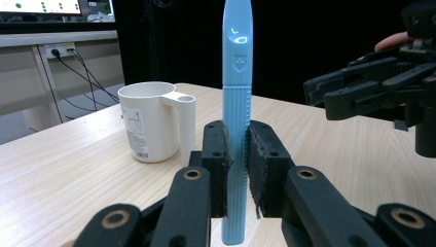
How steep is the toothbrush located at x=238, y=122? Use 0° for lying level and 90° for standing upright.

82°

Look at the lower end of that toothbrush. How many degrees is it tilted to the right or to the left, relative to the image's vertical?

0°

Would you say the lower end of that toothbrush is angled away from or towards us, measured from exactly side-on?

Away from us

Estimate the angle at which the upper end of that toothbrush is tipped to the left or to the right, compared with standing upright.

To the left by 3°

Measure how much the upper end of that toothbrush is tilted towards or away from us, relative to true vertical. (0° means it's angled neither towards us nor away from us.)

Away from us by 7°

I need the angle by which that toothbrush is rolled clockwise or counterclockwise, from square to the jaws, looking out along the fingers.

Counterclockwise by 1°

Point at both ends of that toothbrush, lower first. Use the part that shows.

x=237, y=245 and x=238, y=0

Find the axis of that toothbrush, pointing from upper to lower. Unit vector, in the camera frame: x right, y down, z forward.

(0.02, 0.95, 0.30)

